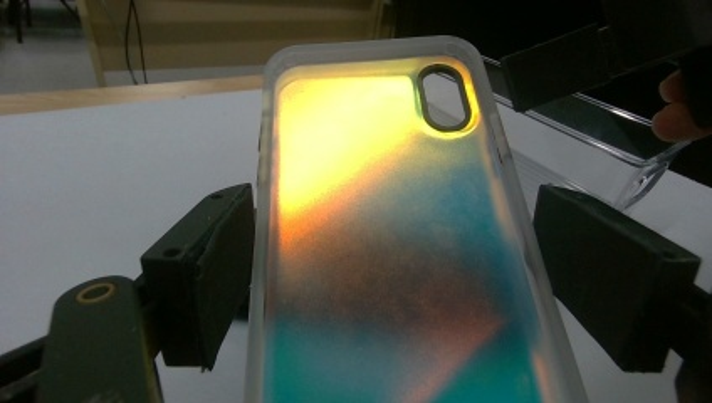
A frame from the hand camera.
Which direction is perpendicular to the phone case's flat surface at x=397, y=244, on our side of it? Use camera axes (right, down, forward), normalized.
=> (-0.04, -0.44, -0.90)
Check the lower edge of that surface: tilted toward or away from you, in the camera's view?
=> toward
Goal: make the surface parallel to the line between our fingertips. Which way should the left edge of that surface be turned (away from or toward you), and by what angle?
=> turn it toward me by 3°
